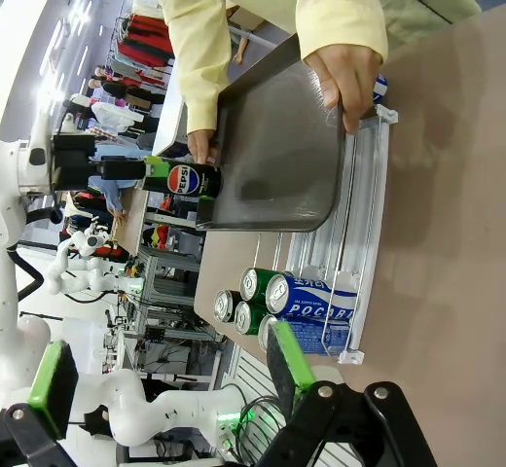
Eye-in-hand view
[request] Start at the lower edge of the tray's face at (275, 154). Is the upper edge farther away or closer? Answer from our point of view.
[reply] Farther away.
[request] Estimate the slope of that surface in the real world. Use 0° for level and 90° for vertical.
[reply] 2°.
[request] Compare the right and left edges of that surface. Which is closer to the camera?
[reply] The right edge.
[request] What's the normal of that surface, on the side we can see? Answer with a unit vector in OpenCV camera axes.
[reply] (-0.84, -0.18, -0.51)
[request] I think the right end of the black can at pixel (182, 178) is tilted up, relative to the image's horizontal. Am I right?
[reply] Nope.
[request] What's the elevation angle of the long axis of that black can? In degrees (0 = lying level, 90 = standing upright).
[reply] 74°.
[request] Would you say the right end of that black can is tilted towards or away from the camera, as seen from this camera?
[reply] Away from the camera.
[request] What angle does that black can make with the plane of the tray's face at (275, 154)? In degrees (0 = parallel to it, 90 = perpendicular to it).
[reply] 75°.
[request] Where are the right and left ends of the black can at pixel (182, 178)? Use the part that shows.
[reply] (221, 185) and (143, 171)
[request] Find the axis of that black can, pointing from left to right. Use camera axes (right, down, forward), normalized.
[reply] (0.71, 0.07, 0.70)
